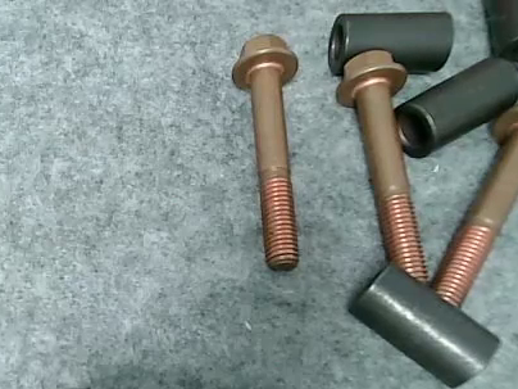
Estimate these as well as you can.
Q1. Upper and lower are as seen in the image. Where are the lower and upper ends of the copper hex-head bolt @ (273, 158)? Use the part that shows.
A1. (283, 270) and (261, 34)

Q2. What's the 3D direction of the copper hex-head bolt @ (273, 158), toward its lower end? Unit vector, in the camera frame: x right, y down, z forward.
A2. [0.10, 0.89, -0.44]

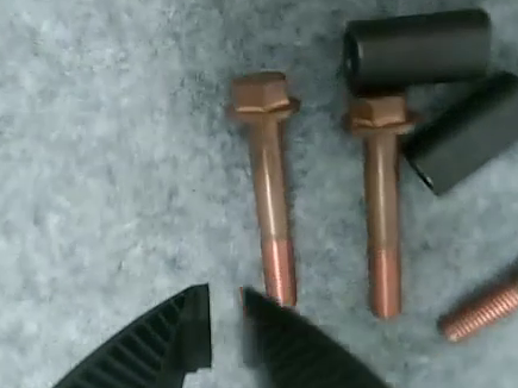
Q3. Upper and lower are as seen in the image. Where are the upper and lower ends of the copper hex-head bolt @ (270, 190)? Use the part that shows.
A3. (259, 72) and (282, 307)

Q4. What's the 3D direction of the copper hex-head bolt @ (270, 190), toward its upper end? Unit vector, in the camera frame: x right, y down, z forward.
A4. [-0.10, -0.90, -0.42]

